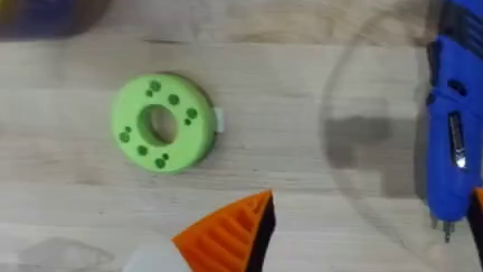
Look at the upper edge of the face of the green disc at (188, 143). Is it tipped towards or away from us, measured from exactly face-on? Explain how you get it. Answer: Normal (right, down, forward): x=-0.35, y=0.16, z=-0.92
Result: towards
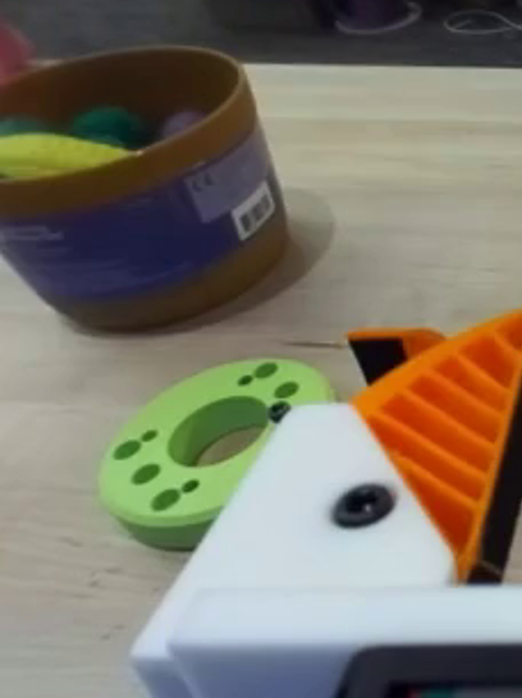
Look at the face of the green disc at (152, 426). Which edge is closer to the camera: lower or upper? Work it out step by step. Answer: Normal (right, down, forward): x=-0.35, y=-0.73, z=-0.59
Result: lower
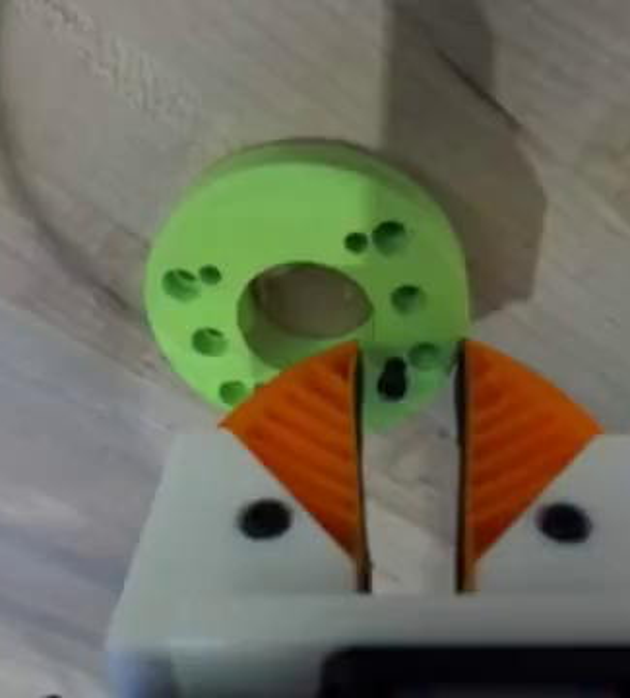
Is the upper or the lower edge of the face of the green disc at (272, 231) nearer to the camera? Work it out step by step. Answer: Normal (right, down, forward): x=-0.12, y=0.58, z=-0.81
Result: upper
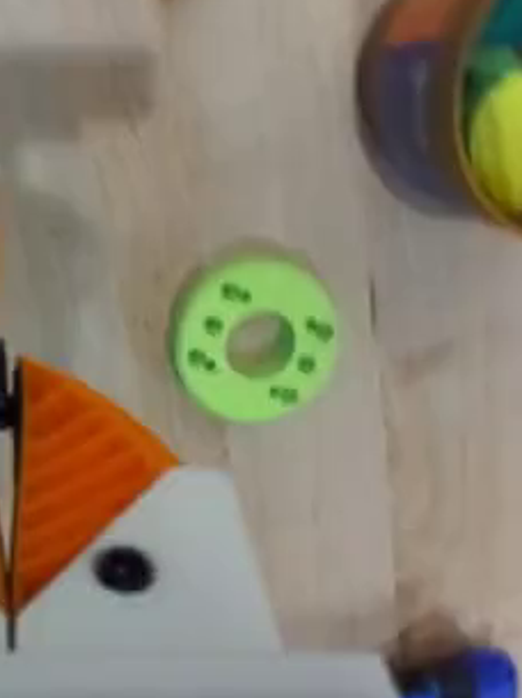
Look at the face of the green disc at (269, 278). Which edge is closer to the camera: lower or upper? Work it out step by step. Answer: Normal (right, down, forward): x=0.37, y=0.29, z=-0.88
Result: upper
